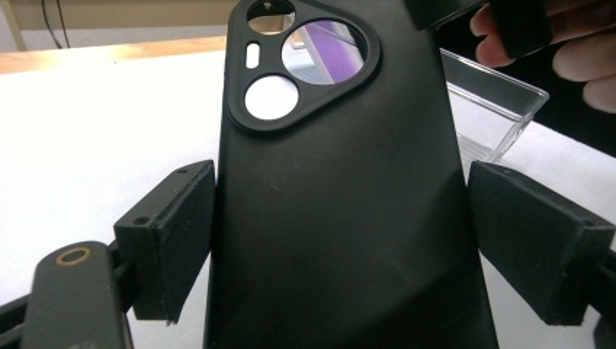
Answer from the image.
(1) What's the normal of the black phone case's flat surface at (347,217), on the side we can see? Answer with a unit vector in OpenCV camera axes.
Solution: (-0.07, -0.36, -0.93)
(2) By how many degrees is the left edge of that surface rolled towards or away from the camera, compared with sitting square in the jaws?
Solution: 4 deg away.
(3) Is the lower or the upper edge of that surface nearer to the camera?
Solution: Lower.
